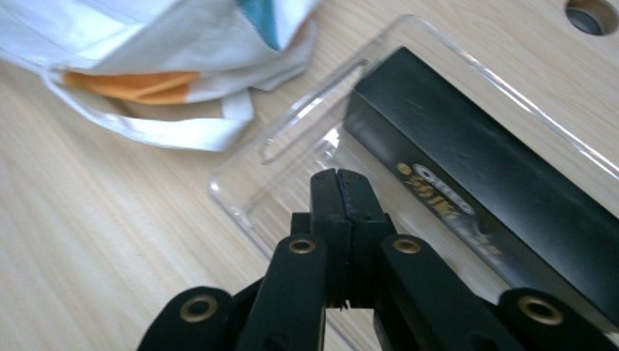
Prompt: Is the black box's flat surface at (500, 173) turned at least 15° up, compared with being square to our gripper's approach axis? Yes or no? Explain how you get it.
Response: Normal (right, down, forward): [0.00, -0.28, -0.96]
Fingers: [-0.01, -0.31, 0.95]
Result: Yes

